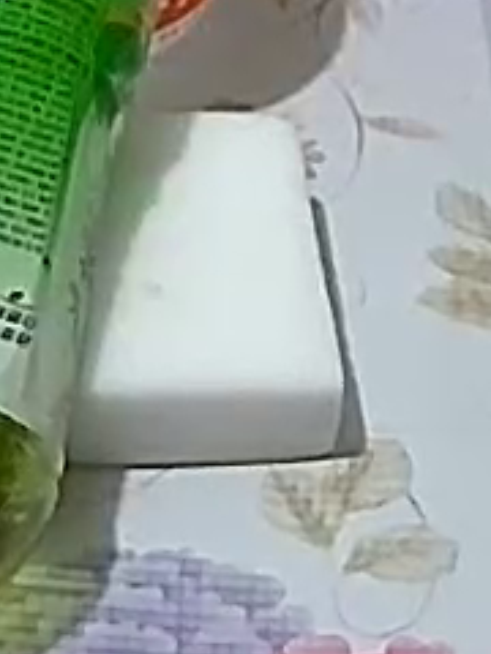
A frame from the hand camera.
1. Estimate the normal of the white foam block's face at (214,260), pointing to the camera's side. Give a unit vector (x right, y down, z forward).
[0.12, -0.67, -0.74]
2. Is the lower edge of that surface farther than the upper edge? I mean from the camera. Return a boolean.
false
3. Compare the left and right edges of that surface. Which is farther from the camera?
right
